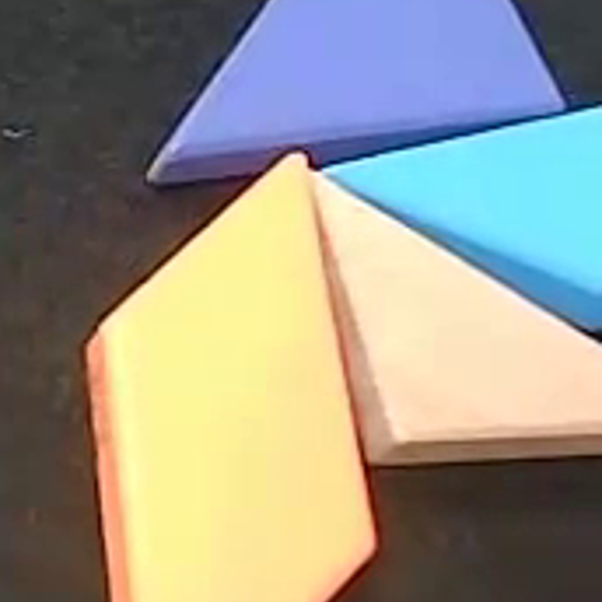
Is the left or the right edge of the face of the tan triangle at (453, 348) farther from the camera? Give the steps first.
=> Normal (right, down, forward): (0.37, -0.42, -0.83)
Result: The right edge.
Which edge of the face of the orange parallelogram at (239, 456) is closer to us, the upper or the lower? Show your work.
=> Normal (right, down, forward): (0.34, -0.44, -0.83)
Result: The lower edge.
